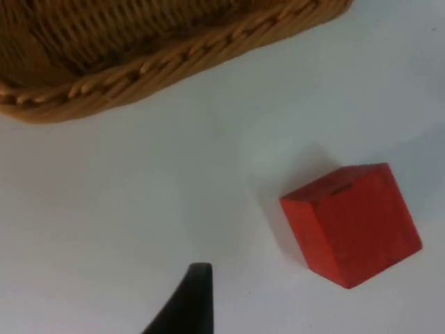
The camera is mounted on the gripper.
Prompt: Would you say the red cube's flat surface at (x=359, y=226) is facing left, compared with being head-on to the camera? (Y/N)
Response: N

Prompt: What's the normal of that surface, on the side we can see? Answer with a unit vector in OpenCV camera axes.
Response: x=0.15, y=-0.06, z=-0.99

